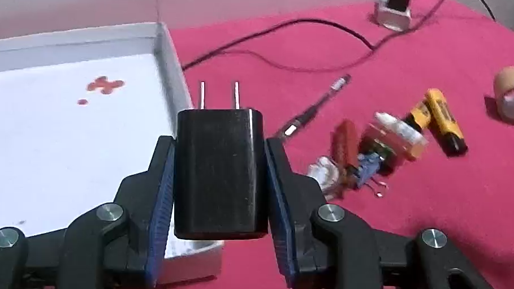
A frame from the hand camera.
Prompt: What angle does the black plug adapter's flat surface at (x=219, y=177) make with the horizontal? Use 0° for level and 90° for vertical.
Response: 32°

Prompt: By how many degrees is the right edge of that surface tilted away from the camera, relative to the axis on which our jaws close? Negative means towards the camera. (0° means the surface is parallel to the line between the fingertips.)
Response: -4

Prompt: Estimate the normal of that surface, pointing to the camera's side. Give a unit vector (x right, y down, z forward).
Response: [0.05, -0.23, -0.97]

